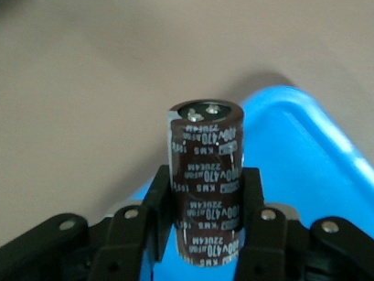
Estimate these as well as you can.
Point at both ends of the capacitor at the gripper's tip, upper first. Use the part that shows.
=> (x=204, y=99) and (x=209, y=267)
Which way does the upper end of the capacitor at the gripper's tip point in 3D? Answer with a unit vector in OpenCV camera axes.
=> [-0.05, -0.94, -0.35]
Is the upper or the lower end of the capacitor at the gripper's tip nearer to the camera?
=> upper
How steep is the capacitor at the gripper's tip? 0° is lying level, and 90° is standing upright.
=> 2°
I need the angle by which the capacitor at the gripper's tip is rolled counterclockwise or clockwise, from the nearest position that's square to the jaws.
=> 0°
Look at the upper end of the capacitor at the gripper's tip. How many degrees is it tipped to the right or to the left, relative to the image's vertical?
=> 2° left
